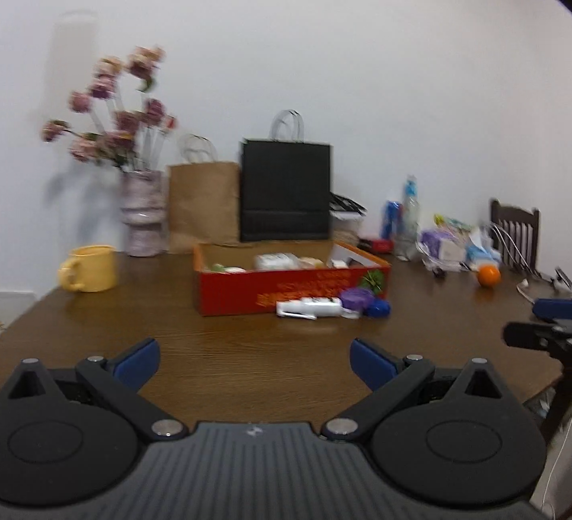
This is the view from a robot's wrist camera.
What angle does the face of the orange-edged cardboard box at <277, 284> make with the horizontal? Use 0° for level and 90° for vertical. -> 88°
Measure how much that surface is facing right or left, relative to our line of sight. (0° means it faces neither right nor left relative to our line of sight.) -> Right by 16°
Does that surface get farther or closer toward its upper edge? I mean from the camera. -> Closer
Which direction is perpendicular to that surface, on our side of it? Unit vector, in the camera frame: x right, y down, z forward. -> [0.29, 0.29, -0.91]
